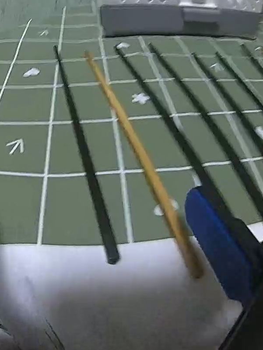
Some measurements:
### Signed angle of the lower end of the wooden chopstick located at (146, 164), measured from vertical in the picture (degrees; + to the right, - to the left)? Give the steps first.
Ends: lower (199, 277); upper (85, 51)
Result: 27

